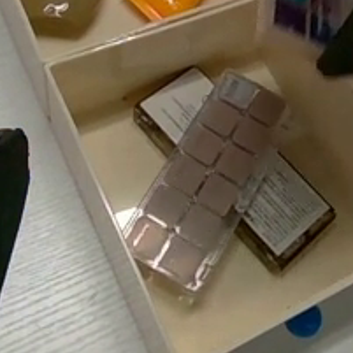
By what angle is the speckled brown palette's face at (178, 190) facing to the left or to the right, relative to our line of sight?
Right by 7 deg
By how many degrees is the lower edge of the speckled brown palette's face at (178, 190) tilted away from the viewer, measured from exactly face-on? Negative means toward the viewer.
-18
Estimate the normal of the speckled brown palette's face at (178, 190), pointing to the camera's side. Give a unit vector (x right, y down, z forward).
[0.12, -0.33, -0.94]
